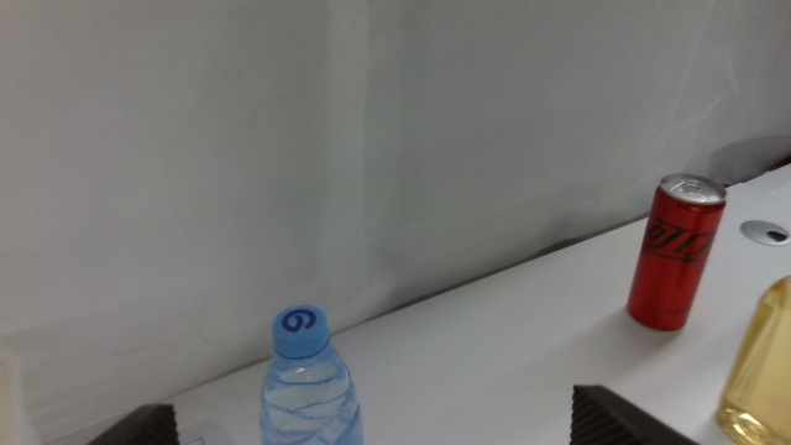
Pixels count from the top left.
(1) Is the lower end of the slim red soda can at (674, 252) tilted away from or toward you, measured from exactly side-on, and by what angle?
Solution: Away by 26 degrees.
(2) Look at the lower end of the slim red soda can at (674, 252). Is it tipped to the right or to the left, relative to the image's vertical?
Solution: Left.
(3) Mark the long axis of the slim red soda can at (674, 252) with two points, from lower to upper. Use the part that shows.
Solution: (652, 328) and (697, 175)
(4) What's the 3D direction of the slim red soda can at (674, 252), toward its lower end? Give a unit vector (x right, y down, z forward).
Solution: x=-0.03, y=0.90, z=0.44
